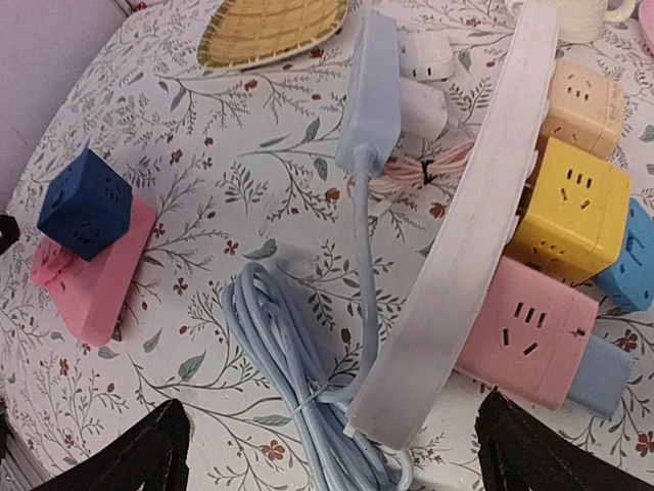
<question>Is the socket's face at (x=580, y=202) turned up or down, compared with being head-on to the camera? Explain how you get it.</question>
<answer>Normal (right, down, forward): (-0.26, -0.31, -0.91)
Result: up</answer>
